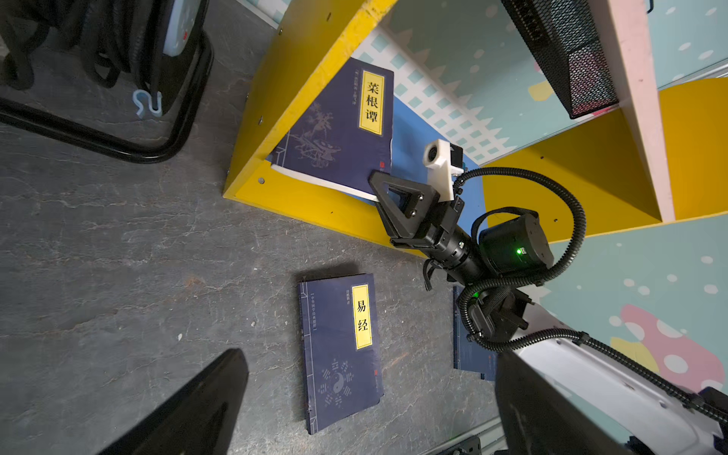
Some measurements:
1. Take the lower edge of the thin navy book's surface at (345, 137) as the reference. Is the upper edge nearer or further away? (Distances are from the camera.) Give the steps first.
Normal (right, down, forward): x=0.50, y=-0.18, z=-0.85
Result: further away
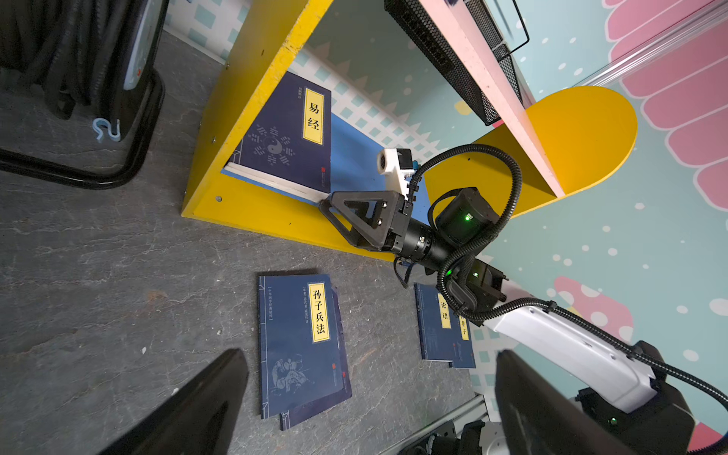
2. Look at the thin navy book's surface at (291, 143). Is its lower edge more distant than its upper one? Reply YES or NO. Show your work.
Normal (right, down, forward): x=0.61, y=-0.36, z=-0.70
Result: NO
